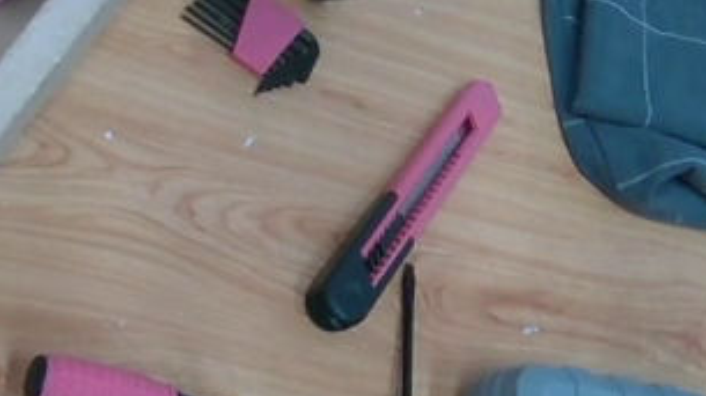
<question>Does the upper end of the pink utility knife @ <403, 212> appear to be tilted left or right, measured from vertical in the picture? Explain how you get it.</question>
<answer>Ends: upper <494, 86>; lower <320, 327>
Result: Right.</answer>
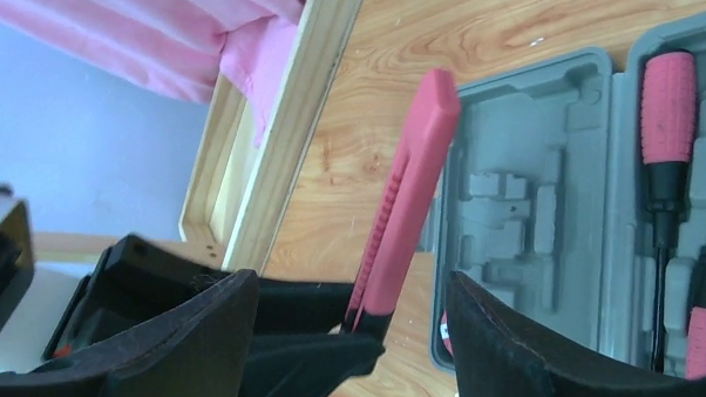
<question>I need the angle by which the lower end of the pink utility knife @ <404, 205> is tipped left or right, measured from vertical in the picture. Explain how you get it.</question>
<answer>Ends: lower <361, 335>; upper <448, 71>
Result: Left by 18°.</answer>
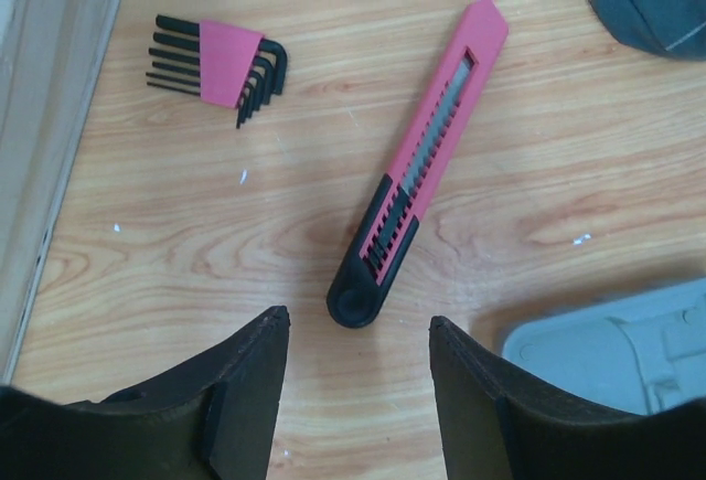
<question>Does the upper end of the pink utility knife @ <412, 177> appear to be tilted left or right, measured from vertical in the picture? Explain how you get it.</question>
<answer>Ends: upper <497, 2>; lower <341, 324>
Result: Right.</answer>
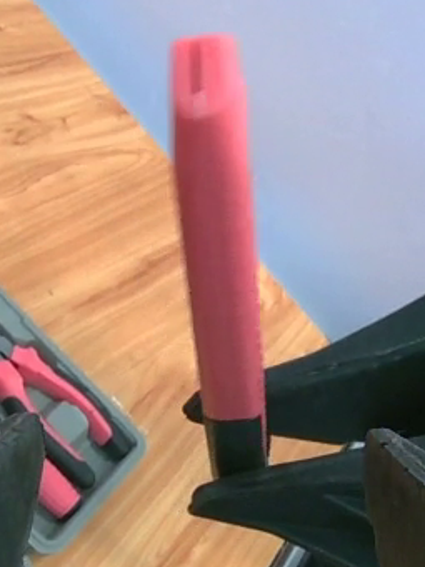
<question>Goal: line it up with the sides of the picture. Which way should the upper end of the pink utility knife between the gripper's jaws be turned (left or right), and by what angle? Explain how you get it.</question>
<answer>Ends: upper <206, 35>; lower <237, 474>
Result: Turn it right by 4°.</answer>
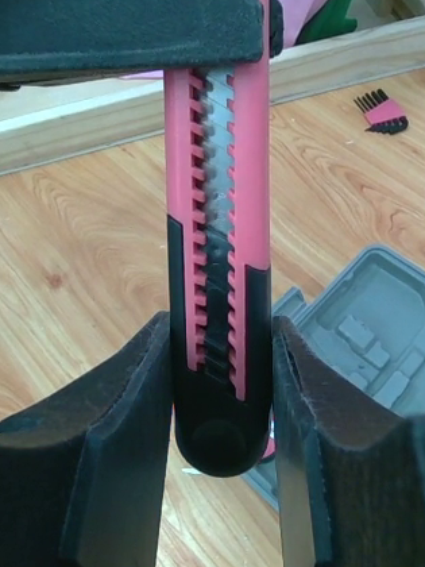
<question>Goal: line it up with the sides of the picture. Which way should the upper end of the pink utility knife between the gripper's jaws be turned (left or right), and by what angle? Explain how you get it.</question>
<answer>Ends: upper <218, 34>; lower <223, 476>
Result: Turn it right by 1°.</answer>
